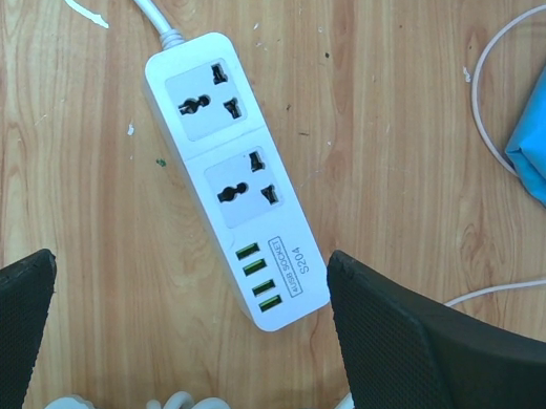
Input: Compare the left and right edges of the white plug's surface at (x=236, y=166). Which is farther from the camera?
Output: The right edge
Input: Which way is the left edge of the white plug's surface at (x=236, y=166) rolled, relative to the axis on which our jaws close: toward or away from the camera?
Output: Toward
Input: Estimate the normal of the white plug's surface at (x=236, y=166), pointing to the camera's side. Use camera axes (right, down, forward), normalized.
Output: (0.31, 0.05, -0.95)
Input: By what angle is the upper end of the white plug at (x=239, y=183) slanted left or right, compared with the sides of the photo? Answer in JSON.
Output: {"direction": "left", "degrees": 23}
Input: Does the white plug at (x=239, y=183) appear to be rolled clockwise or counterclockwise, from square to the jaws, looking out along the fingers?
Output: Counterclockwise
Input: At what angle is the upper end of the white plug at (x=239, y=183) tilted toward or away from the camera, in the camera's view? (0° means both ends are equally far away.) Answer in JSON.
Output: {"direction": "toward", "degrees": 6}
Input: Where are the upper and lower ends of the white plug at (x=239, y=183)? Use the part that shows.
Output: (x=180, y=43) and (x=297, y=322)
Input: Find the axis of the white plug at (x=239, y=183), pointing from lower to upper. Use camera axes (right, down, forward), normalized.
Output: (-0.37, -0.91, -0.16)
